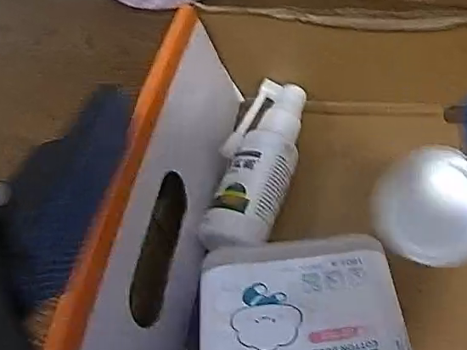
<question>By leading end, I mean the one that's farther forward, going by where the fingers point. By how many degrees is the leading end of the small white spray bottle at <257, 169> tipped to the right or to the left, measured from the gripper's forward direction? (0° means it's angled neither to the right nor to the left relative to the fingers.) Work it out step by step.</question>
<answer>Ends: upper <286, 81>; lower <228, 257>
Axis, lower to upper (right, down, forward): (0.28, -0.77, 0.57)
Fingers: (0.09, -0.64, 0.76)
Result: 12 degrees to the right.</answer>
